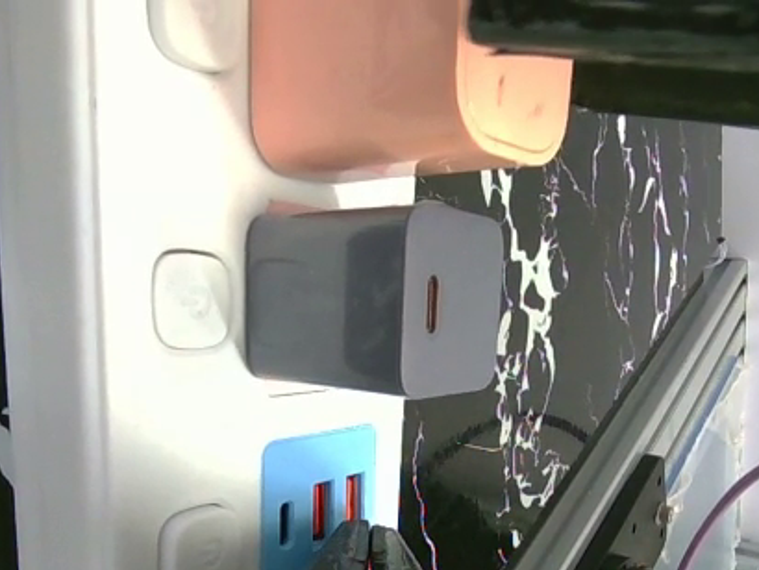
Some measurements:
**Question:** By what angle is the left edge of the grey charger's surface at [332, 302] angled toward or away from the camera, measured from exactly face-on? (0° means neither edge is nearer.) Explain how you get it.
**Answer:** Normal (right, down, forward): [-0.61, -0.05, -0.79]
Result: Away by 41°.

